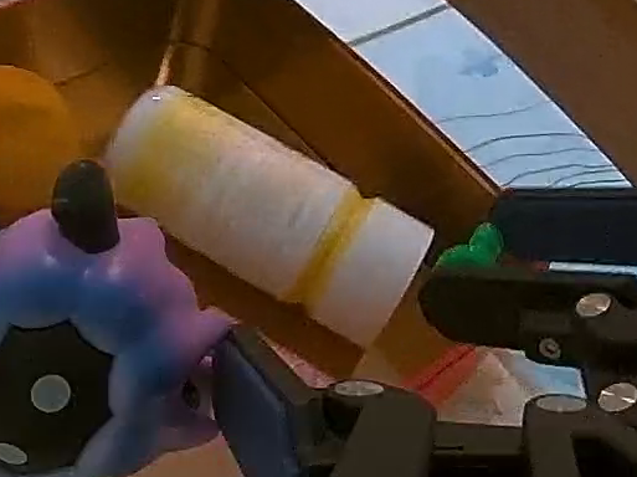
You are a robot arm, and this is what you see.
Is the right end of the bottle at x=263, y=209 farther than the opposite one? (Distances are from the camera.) No.
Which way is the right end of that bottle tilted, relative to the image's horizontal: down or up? Down.
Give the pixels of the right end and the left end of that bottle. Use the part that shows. x=403, y=297 and x=121, y=122
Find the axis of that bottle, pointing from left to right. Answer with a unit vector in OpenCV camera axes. (0.85, 0.52, -0.09)
